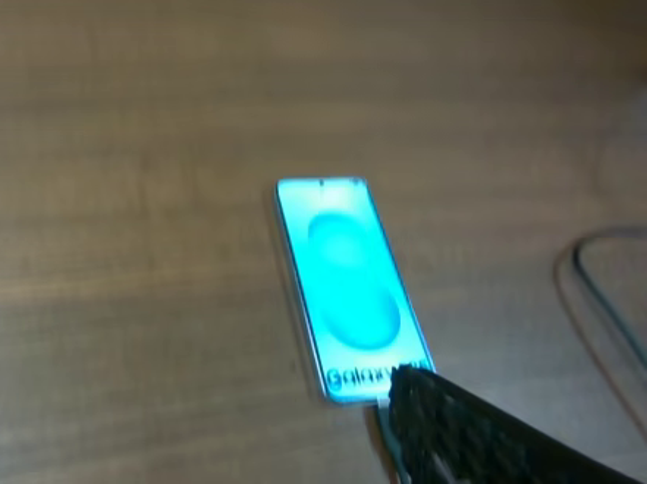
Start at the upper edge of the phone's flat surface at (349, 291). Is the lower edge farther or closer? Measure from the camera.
Closer.
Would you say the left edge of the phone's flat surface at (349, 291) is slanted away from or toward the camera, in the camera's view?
Toward the camera.
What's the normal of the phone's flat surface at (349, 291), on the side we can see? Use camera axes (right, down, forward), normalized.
[0.37, -0.46, -0.81]
